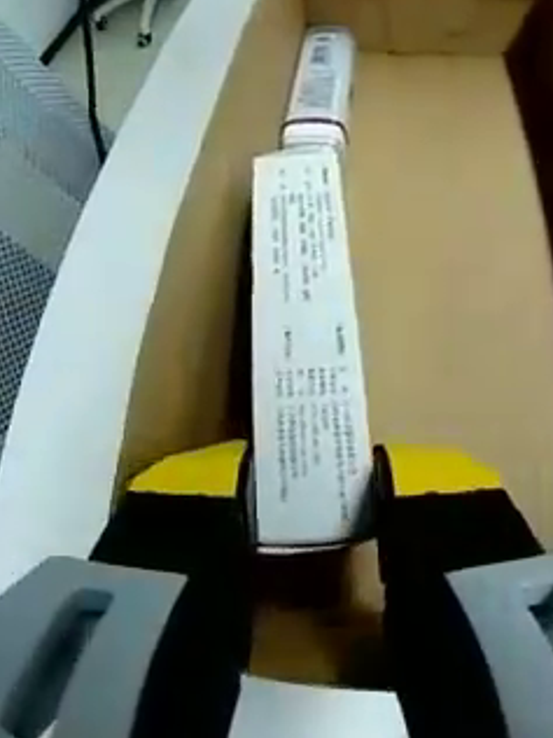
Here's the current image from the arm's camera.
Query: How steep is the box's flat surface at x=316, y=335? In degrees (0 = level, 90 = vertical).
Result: 3°.
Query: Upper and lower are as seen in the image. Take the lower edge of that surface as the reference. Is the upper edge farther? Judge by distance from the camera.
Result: Yes.
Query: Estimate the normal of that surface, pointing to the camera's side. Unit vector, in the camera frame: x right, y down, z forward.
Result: (-0.14, -0.29, -0.95)
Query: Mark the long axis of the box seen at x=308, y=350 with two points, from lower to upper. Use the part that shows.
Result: x=325, y=548 and x=292, y=150
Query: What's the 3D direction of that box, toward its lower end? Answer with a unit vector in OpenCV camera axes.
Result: (0.05, 0.95, -0.30)
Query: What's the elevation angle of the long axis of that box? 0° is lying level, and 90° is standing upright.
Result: 3°.
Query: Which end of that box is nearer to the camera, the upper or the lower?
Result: The lower end.
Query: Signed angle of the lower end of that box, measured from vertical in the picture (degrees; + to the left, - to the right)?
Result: -5
